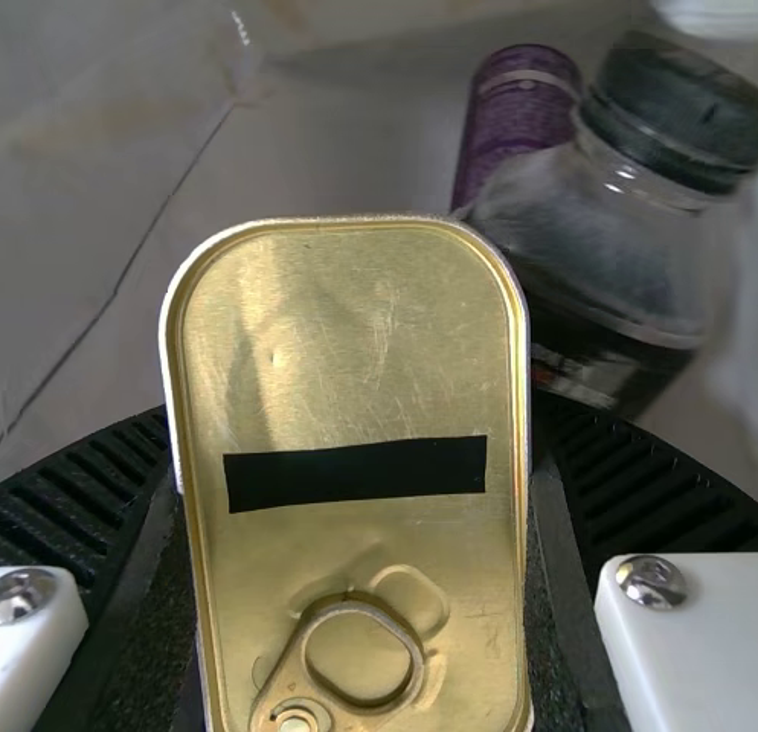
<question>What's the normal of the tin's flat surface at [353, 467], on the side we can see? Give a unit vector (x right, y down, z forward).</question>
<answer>x=0.04, y=0.07, z=-1.00</answer>
